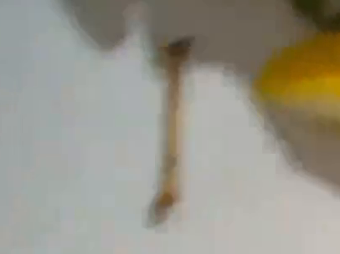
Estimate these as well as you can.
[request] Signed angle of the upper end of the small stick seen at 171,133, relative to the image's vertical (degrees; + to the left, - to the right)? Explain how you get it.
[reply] Ends: upper 177,37; lower 168,226
Result: -3
